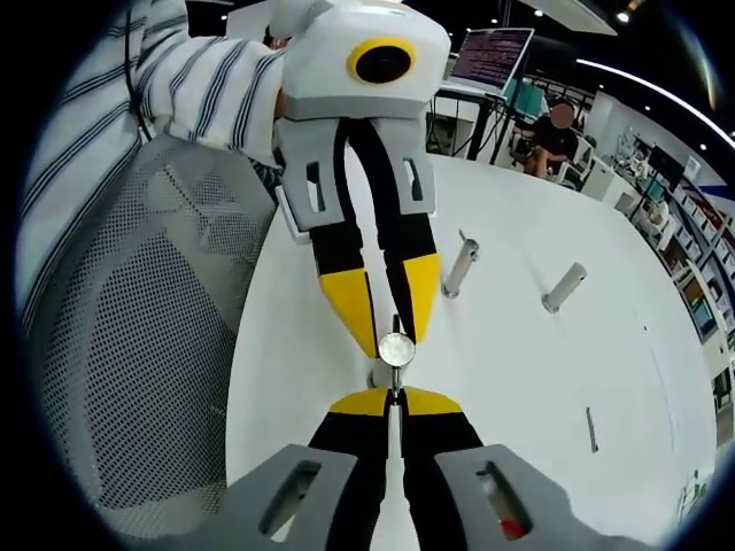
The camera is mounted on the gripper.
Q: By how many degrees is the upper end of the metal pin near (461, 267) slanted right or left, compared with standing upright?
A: right by 1 deg
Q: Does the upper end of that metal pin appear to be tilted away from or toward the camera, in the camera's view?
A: toward the camera
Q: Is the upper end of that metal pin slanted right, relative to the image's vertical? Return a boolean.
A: true
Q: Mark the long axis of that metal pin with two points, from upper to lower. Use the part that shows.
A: (476, 238) and (445, 295)
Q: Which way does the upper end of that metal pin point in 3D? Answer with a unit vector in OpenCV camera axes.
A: x=0.08, y=-0.64, z=-0.77
